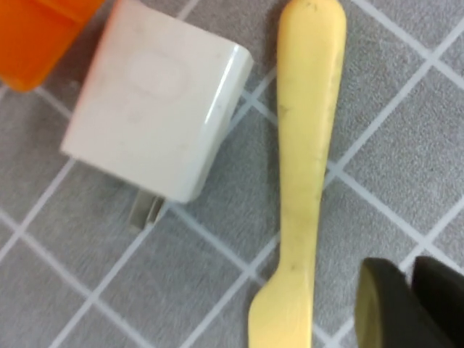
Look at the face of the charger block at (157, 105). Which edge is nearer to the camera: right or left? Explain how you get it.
Normal (right, down, forward): (-0.10, 0.01, -0.99)
Result: right

